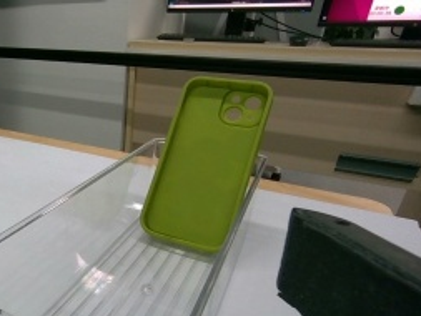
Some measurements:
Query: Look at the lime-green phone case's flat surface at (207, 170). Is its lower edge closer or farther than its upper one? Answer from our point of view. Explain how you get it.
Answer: Normal (right, down, forward): (-0.06, -0.39, -0.92)
Result: Closer
